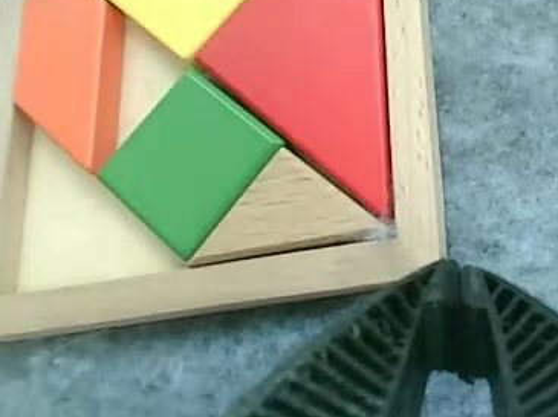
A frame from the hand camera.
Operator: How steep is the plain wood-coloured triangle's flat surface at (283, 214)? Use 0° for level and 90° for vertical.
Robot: 2 degrees
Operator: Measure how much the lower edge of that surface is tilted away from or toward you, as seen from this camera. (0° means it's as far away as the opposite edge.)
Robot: 12 degrees toward
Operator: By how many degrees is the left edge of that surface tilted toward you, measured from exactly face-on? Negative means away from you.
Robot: -28
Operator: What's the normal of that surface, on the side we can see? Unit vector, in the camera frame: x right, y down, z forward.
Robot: x=-0.46, y=-0.20, z=-0.87
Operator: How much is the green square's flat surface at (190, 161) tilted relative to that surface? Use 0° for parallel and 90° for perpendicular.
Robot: 1 degree
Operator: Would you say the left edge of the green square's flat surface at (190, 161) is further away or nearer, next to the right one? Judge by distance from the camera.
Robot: further away
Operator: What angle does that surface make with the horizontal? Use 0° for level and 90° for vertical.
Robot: 1 degree
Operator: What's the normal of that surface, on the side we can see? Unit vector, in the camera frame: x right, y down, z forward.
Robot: x=-0.47, y=-0.21, z=-0.85
